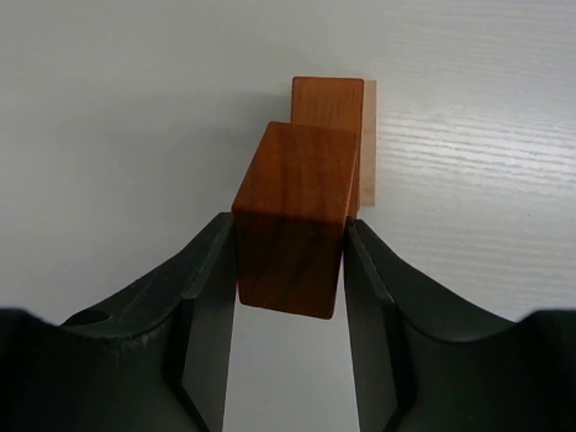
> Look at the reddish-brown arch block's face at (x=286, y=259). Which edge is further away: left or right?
The left edge.
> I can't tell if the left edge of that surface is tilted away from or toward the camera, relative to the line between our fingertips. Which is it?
Away from the camera.
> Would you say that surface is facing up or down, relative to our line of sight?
Down.
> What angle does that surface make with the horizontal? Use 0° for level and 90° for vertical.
26 degrees.
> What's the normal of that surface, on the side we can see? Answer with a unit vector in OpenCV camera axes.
(-0.20, 0.54, -0.81)
